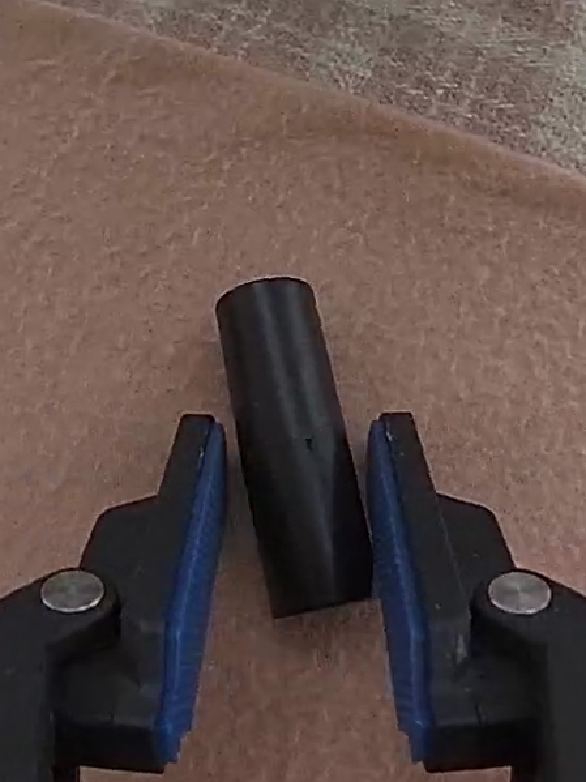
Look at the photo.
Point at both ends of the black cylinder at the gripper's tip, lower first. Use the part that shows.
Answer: (322, 610) and (267, 278)
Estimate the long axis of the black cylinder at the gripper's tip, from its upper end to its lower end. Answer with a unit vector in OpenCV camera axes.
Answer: [0.16, 0.96, -0.23]
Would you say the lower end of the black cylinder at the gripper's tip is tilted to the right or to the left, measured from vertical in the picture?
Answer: to the right
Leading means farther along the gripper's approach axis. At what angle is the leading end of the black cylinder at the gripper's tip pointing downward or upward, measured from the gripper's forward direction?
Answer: 51 degrees upward
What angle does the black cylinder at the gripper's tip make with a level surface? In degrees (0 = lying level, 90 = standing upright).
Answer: 4 degrees
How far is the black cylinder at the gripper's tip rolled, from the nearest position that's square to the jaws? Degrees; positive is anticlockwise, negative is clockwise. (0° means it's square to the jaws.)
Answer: 12
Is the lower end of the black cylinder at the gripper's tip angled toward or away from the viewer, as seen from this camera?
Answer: toward the viewer
